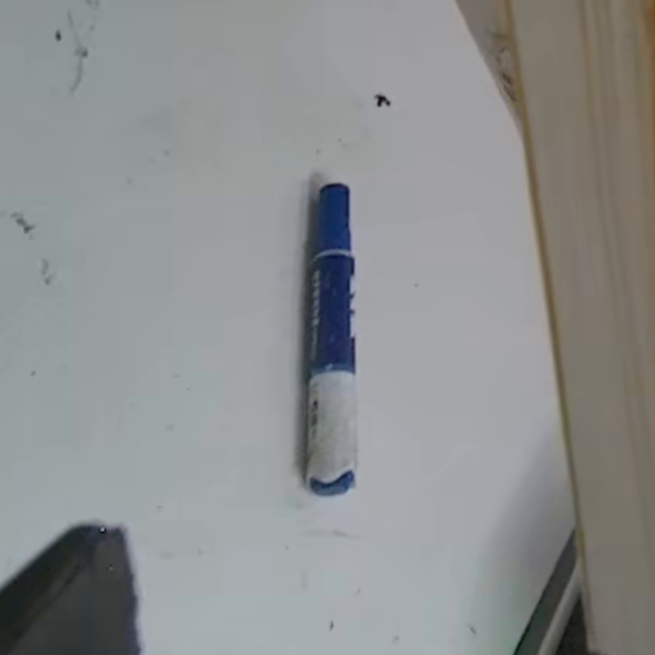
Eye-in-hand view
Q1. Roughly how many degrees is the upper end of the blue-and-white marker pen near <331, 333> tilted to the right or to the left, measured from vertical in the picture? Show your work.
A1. Ends: upper <333, 183>; lower <328, 495>
Result: to the right by 1°

